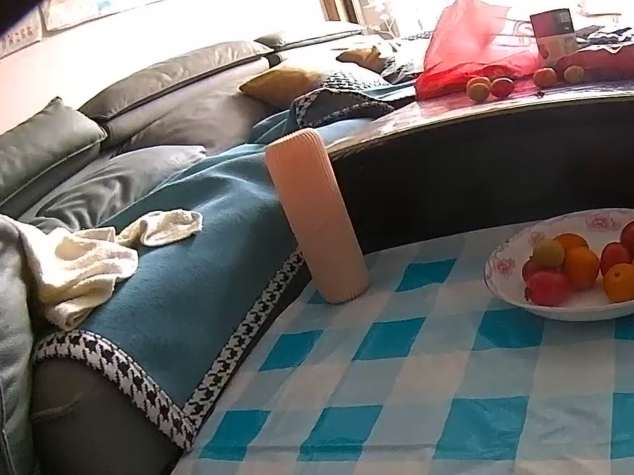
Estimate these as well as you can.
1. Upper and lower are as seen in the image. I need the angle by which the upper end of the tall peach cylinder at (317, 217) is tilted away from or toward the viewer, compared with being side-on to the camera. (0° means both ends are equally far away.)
toward the viewer by 15 deg
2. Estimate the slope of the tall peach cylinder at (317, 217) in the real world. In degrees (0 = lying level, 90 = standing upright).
85 deg
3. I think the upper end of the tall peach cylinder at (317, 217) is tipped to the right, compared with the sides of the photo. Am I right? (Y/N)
N
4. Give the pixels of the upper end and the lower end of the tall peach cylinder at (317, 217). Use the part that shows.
(290, 133) and (348, 301)
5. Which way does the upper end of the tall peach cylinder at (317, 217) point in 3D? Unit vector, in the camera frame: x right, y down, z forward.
x=-0.35, y=-0.89, z=-0.29
